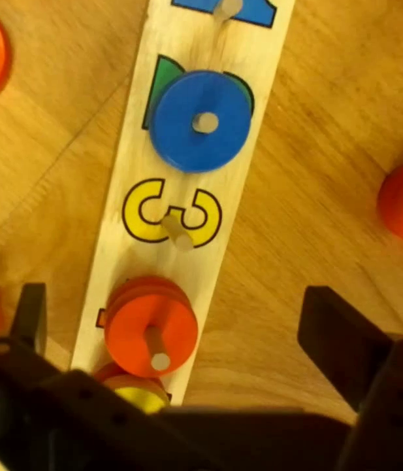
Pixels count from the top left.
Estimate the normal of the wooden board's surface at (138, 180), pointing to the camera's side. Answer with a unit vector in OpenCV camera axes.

x=0.25, y=0.24, z=-0.94

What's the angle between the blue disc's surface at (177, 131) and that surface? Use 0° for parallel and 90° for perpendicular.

3°

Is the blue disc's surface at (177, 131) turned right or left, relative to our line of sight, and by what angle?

13° right

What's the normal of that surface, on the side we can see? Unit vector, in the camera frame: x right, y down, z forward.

x=0.27, y=0.28, z=-0.92

